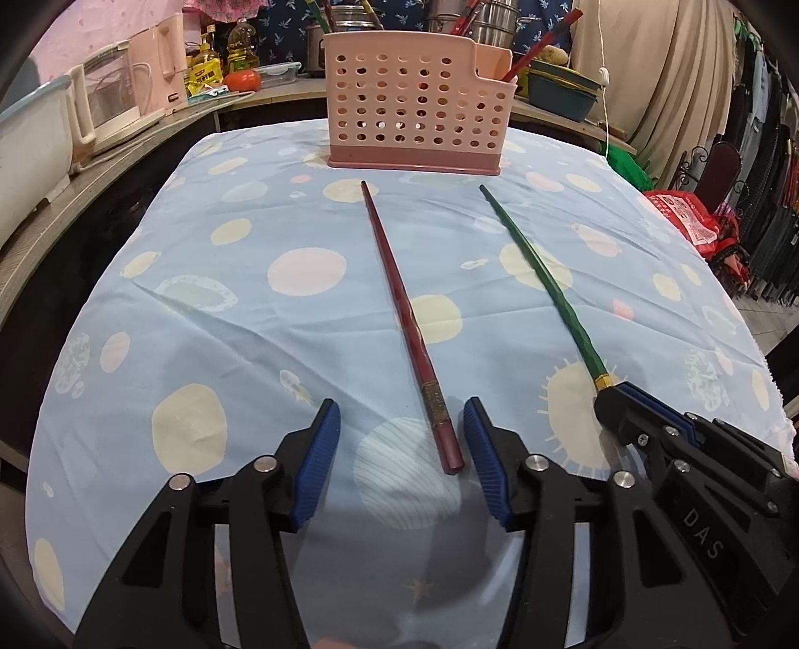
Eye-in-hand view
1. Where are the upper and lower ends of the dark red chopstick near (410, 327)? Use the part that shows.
(362, 181) and (456, 473)
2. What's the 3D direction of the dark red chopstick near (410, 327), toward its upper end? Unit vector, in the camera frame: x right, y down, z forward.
[-0.23, -0.76, 0.61]
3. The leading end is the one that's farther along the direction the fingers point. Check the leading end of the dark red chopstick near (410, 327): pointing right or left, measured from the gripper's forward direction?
Left
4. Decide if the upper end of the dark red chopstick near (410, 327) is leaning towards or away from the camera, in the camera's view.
Away
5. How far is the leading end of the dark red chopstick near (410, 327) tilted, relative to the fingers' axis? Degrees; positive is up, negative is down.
36
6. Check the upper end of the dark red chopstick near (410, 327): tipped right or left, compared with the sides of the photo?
Left
